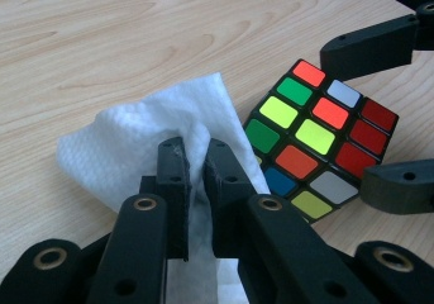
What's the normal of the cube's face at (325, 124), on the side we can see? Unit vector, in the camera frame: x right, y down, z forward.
[0.26, -0.52, -0.82]
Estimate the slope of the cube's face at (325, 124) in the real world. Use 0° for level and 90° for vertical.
2 deg.
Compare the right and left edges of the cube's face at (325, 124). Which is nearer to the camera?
Left.
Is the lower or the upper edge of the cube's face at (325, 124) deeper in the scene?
Upper.
